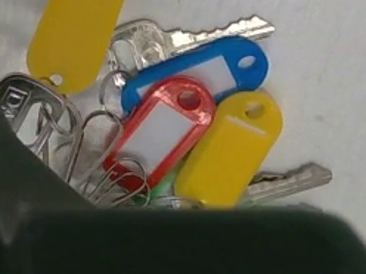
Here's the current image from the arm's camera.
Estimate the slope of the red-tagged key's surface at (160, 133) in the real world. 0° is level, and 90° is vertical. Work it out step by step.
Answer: Normal (right, down, forward): [0.01, 0.47, -0.88]
Up: [0.08, 0.49, -0.86]
Result: 4 degrees
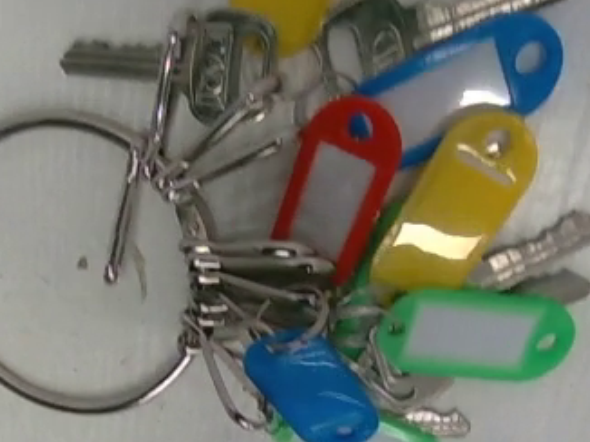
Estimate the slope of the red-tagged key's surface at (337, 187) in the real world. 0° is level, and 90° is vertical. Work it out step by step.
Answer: Normal (right, down, forward): [-0.38, 0.32, -0.87]
Up: [-0.10, 0.15, -0.98]
Result: 20 degrees
